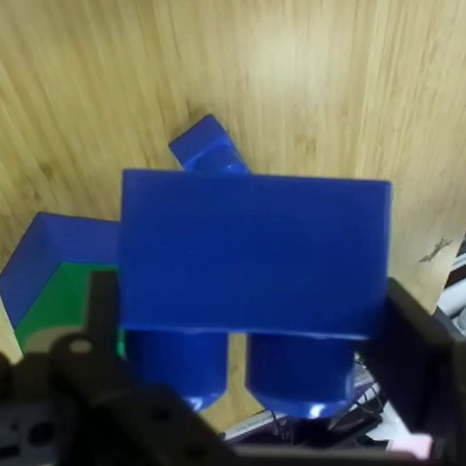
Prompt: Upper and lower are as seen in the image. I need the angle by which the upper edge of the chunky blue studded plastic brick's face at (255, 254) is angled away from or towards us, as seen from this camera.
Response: 1° away.

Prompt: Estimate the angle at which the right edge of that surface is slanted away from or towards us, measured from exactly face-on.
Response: 12° away.

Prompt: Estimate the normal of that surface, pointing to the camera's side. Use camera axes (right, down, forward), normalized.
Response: [0.17, -0.05, -0.98]

